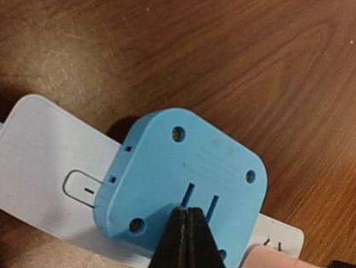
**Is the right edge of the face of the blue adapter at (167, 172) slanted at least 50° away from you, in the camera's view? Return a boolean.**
False

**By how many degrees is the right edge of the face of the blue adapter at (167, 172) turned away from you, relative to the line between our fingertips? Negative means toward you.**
29

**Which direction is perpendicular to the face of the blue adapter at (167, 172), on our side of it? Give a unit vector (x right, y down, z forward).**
[0.47, 0.01, -0.88]

